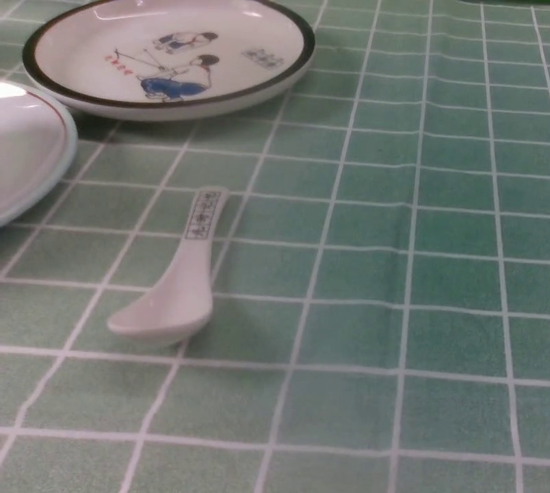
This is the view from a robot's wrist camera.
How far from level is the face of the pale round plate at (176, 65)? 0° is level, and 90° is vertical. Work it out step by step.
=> Normal (right, down, forward): x=-0.11, y=-0.73, z=-0.67
Up: x=-0.10, y=-0.74, z=-0.66
Result: 1 degree.
